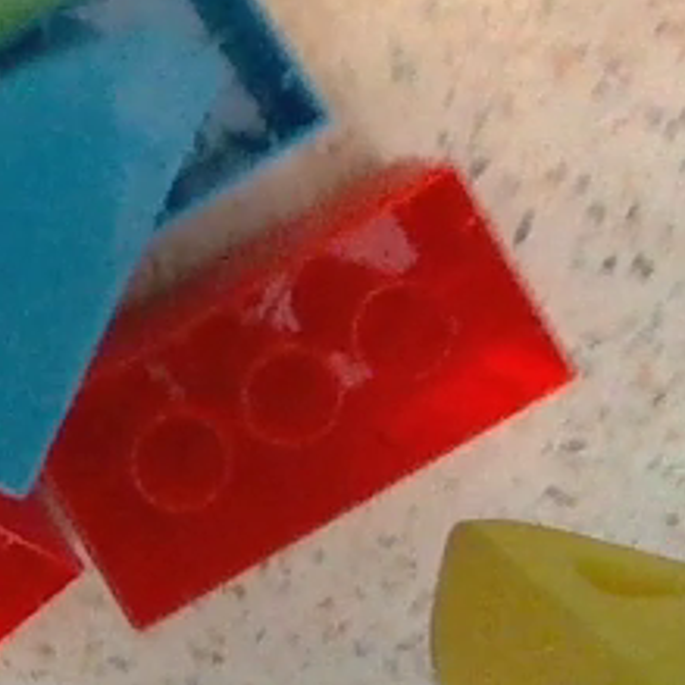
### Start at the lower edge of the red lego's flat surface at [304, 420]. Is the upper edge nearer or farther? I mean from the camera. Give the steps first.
Normal (right, down, forward): x=0.23, y=0.09, z=-0.97
Result: nearer

